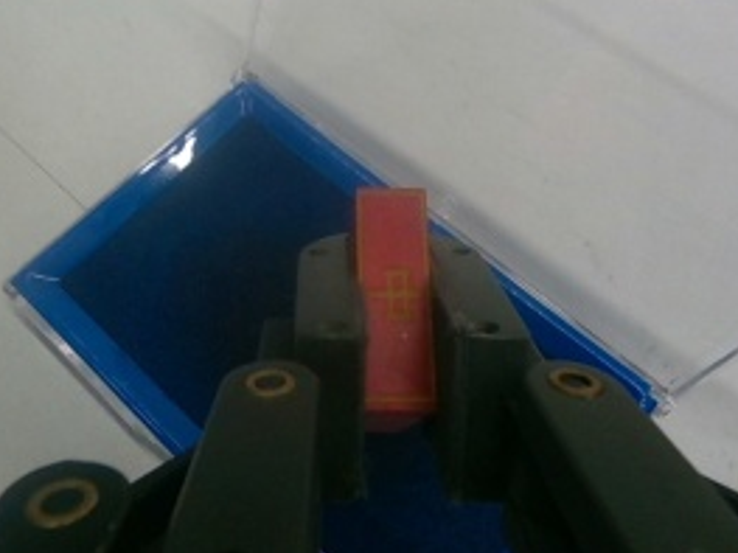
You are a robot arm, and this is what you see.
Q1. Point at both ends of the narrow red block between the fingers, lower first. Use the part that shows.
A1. x=405, y=430 and x=386, y=188

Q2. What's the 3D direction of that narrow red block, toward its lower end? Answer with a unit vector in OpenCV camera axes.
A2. x=0.06, y=0.95, z=-0.31

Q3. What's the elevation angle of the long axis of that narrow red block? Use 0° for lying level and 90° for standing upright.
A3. 2°

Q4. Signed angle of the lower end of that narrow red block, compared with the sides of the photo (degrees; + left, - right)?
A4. -4

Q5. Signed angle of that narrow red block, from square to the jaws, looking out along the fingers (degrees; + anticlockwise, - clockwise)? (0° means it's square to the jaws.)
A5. 3

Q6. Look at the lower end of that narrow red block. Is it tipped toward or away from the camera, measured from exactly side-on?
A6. Toward

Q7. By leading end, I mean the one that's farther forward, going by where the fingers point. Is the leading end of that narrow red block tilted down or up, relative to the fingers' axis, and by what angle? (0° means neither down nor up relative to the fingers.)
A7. 51° up

